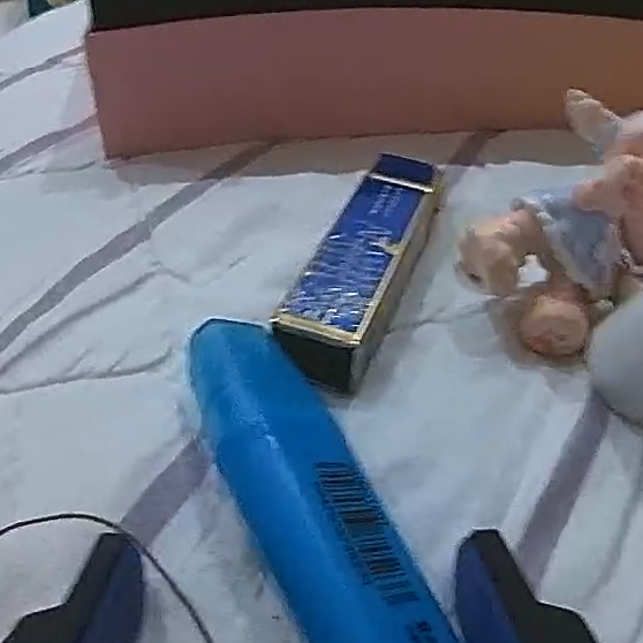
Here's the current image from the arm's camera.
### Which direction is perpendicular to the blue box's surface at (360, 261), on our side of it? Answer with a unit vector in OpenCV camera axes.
[0.03, -0.72, -0.69]

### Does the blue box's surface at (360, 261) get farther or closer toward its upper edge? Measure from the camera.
farther

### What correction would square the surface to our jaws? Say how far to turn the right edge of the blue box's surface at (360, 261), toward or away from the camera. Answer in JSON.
{"turn": "away", "degrees": 1}

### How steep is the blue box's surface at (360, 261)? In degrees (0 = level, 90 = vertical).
1°

